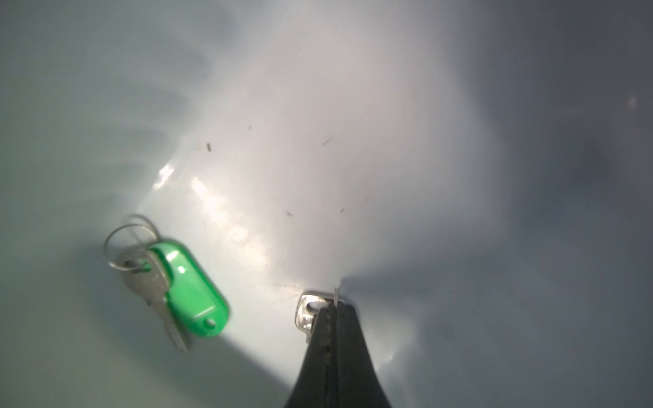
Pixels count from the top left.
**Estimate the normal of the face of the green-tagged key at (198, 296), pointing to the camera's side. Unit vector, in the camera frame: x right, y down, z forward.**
x=-0.06, y=0.25, z=-0.97

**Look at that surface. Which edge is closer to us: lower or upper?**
The upper edge

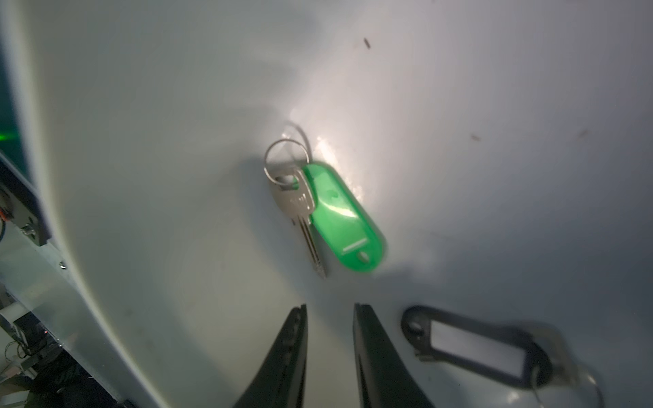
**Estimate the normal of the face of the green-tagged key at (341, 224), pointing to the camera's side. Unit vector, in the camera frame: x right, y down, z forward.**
x=-0.33, y=0.44, z=-0.84

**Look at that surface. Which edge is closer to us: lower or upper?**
The upper edge

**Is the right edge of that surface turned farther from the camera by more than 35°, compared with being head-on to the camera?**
No

